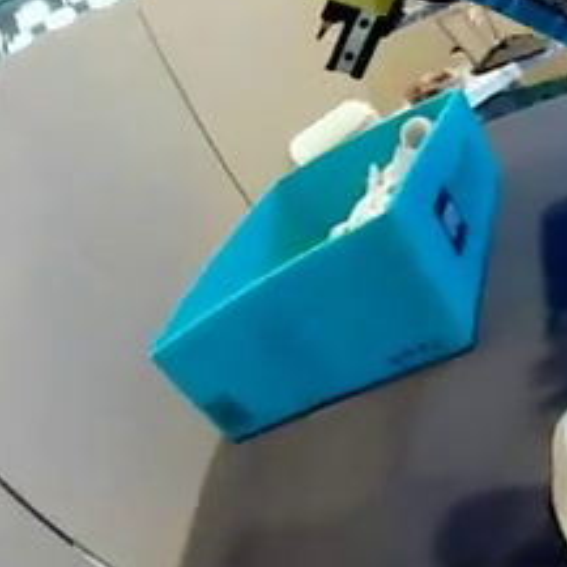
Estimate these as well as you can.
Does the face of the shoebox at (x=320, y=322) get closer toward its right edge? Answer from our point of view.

yes

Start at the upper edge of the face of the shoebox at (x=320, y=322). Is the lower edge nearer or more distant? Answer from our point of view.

more distant

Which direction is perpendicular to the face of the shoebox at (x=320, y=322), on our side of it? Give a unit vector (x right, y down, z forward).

x=-0.31, y=0.58, z=-0.75

